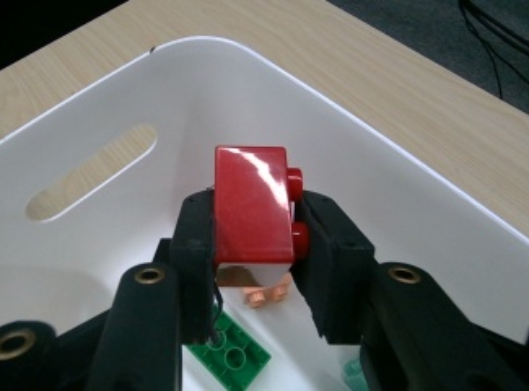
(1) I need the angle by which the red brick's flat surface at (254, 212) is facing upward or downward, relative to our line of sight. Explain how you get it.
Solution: Normal (right, down, forward): (0.10, -0.42, -0.90)
Result: Up by 22°
